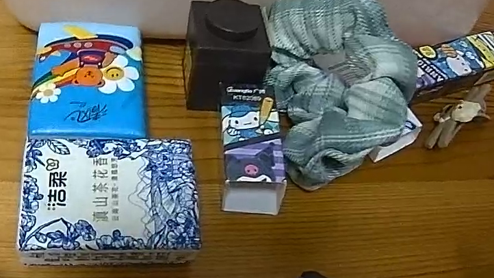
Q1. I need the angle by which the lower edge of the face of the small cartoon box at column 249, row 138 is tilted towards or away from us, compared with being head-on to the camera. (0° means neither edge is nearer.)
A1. Towards by 37 degrees

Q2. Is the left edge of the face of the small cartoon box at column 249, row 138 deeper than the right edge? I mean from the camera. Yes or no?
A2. No

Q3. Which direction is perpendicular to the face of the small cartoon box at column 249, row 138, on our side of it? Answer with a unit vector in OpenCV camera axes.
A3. (0.15, -0.59, -0.79)

